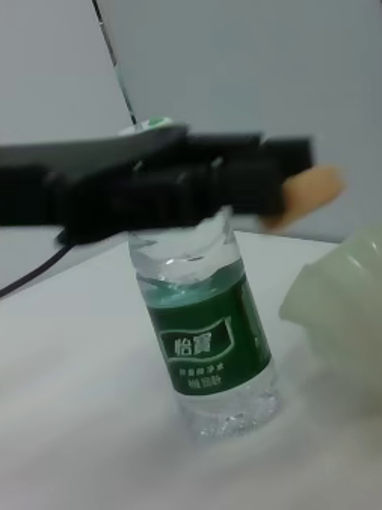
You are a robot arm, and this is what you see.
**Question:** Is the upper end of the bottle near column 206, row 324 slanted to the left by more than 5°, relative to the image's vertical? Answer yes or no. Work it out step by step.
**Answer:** Ends: upper column 172, row 219; lower column 241, row 434
Result: Yes.

